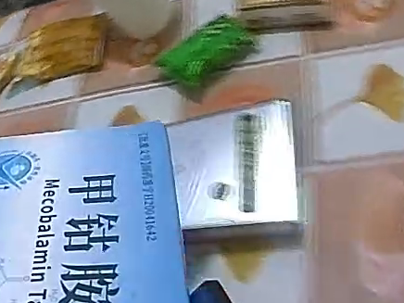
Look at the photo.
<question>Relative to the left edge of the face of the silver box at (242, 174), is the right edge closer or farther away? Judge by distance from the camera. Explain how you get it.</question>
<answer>Normal (right, down, forward): [-0.33, -0.46, -0.82]
Result: closer</answer>
